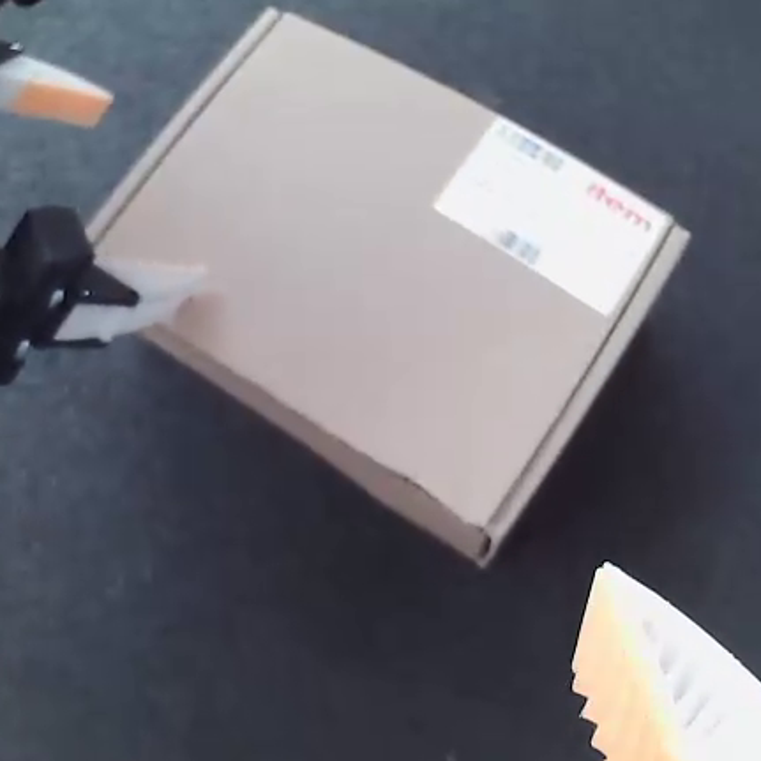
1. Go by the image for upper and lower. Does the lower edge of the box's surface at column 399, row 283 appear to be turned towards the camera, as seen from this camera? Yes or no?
Yes
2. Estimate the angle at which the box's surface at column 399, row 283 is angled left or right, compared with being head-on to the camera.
2 deg left
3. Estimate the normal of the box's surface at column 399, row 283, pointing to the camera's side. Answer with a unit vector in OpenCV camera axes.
(-0.05, -0.29, -0.96)
